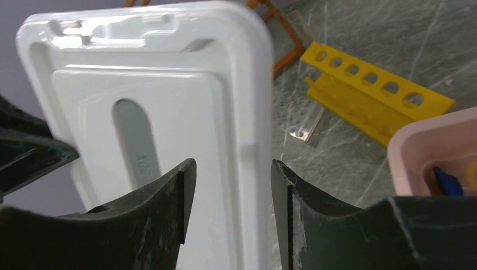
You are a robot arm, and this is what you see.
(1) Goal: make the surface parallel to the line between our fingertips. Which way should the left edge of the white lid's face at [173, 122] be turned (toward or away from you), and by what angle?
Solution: turn it toward me by 22 degrees
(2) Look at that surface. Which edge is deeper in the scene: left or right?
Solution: left
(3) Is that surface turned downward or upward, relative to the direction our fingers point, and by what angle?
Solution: up by 25 degrees
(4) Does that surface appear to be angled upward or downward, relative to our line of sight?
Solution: down
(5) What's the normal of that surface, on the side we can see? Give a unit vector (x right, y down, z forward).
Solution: x=-0.39, y=0.39, z=-0.83
